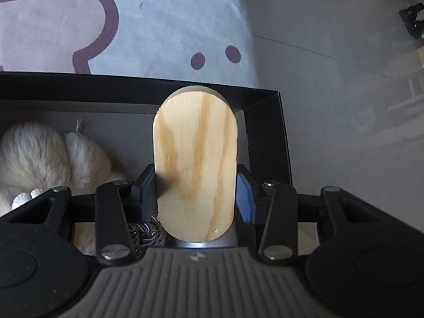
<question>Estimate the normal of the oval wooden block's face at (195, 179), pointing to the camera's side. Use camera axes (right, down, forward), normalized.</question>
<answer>x=0.06, y=0.25, z=-0.97</answer>
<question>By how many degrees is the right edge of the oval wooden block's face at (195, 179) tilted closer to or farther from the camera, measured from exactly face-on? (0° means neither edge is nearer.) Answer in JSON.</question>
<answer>{"direction": "none", "degrees": 0}</answer>
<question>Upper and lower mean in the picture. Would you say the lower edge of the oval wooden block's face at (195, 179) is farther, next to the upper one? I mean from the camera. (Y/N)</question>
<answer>Y</answer>
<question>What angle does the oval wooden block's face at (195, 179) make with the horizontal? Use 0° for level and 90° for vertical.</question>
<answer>33 degrees</answer>
